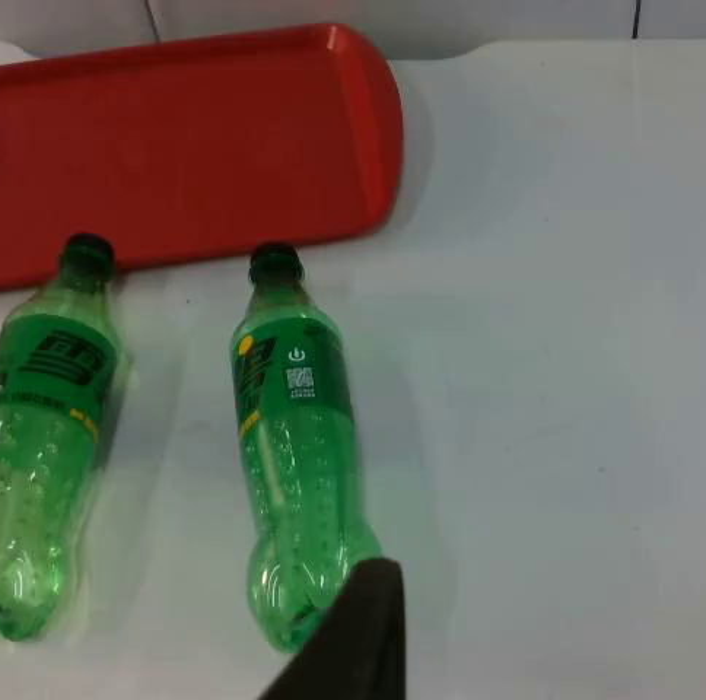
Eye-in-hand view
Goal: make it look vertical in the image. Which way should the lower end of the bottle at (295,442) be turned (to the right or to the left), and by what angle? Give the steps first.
Ends: lower (313,648); upper (276,243)
Result: turn it left by 5 degrees
